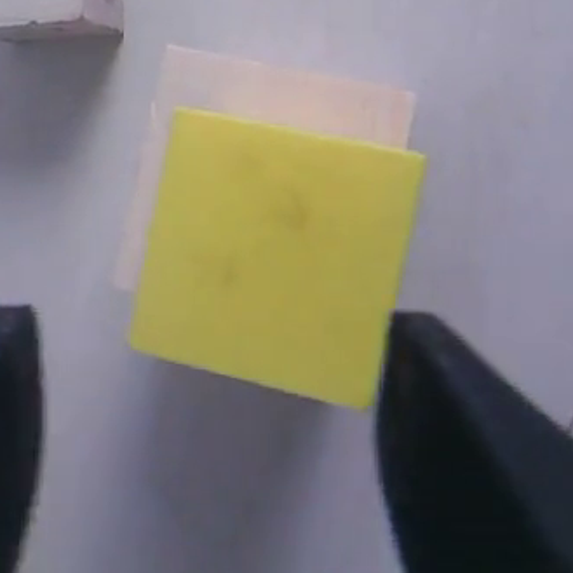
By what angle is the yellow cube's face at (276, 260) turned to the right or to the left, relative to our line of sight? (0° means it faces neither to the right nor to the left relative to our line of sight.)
6° left
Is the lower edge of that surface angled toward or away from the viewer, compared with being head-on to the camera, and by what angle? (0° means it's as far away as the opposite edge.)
8° away
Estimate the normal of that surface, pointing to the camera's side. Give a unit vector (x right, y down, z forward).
[-0.10, 0.17, -0.98]
